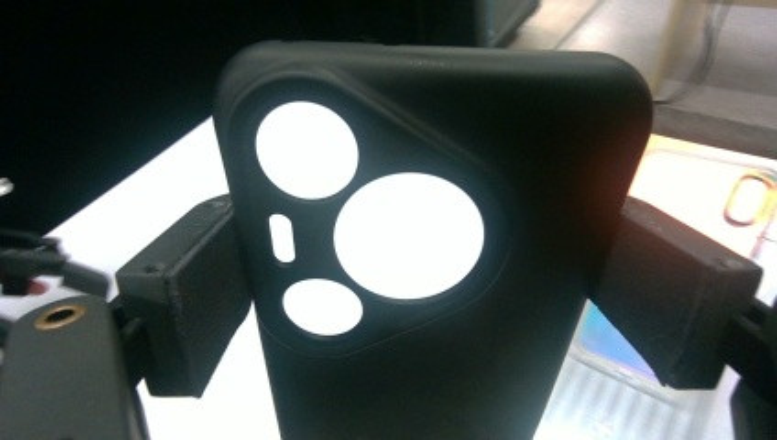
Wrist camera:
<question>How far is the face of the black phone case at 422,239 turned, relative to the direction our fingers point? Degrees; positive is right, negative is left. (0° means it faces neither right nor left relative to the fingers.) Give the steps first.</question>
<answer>Normal (right, down, forward): (-0.01, 0.39, -0.92)
Fingers: (-0.01, -0.31, 0.95)
Result: -1</answer>
